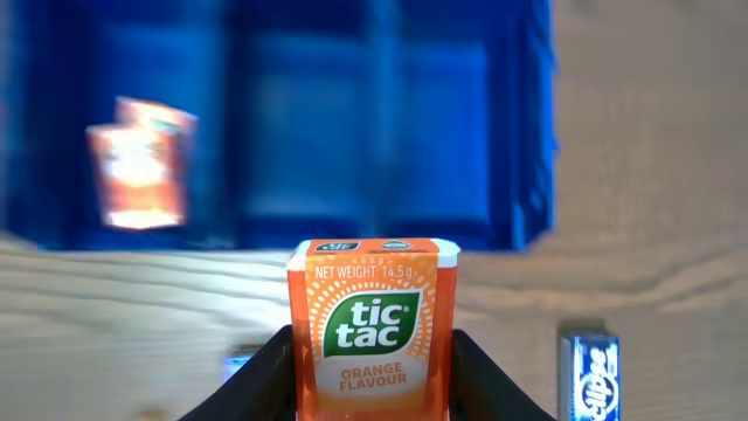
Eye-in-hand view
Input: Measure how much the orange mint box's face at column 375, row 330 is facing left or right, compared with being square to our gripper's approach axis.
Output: right by 5 degrees
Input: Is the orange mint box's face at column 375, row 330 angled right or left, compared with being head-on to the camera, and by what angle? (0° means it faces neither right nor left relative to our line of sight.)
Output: right by 3 degrees
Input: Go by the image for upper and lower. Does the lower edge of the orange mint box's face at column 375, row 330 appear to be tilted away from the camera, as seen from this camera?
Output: yes
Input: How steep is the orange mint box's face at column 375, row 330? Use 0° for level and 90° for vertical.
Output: 11 degrees
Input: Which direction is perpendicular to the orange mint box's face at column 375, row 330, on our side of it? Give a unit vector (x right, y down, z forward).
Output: x=0.04, y=0.11, z=-0.99
